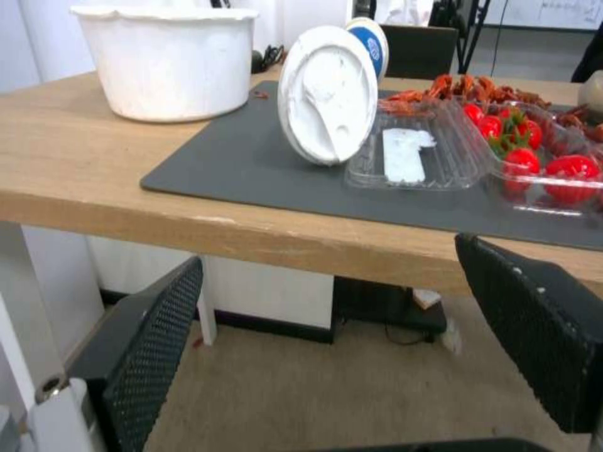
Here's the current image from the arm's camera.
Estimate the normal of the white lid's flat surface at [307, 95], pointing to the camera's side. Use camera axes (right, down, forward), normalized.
x=0.04, y=0.36, z=-0.93

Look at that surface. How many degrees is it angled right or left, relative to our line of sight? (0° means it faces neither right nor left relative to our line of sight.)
right by 4 degrees

